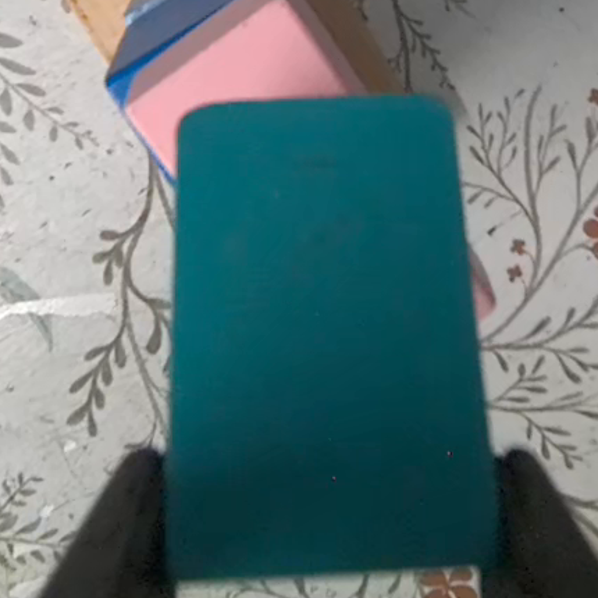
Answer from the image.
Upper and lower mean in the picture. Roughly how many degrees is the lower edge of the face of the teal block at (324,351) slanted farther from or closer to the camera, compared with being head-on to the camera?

9° closer to the camera

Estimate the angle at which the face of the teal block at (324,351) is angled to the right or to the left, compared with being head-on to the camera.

2° to the right

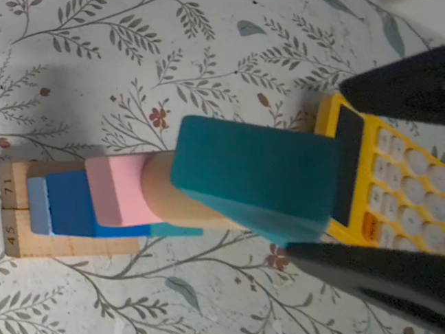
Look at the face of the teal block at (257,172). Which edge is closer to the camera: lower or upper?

the lower edge

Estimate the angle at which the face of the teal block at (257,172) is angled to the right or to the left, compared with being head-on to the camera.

7° to the right

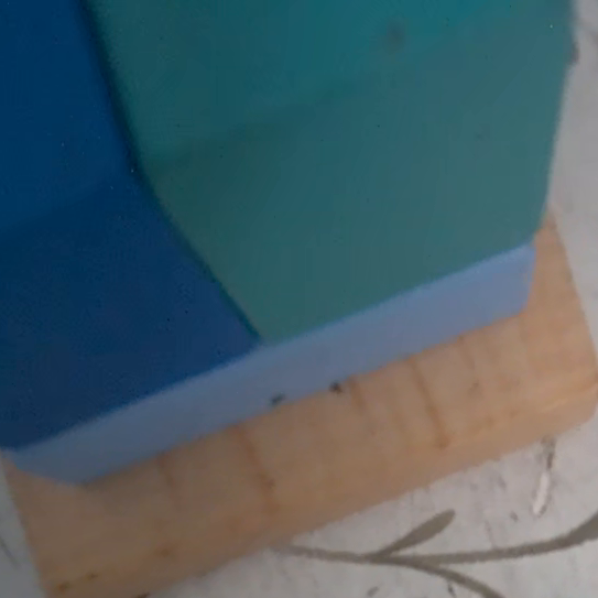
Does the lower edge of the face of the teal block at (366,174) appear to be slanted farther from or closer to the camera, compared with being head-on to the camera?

farther from the camera

